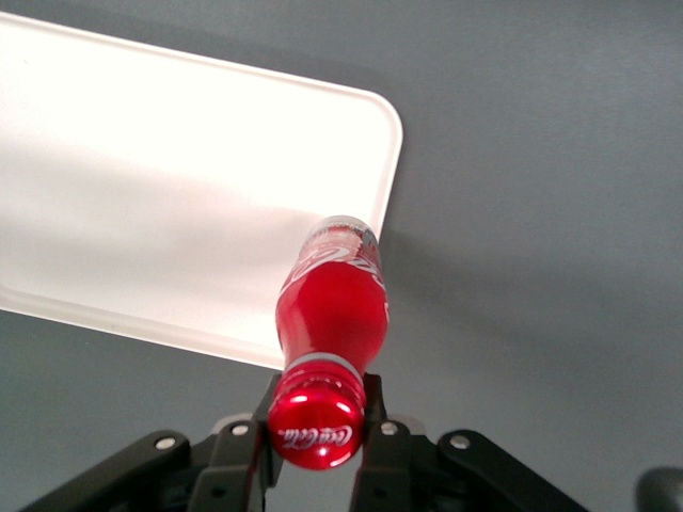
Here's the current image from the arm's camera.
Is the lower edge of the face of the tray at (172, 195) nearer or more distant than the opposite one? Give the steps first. Normal (right, down, forward): (-0.07, 0.31, -0.95)
Result: more distant
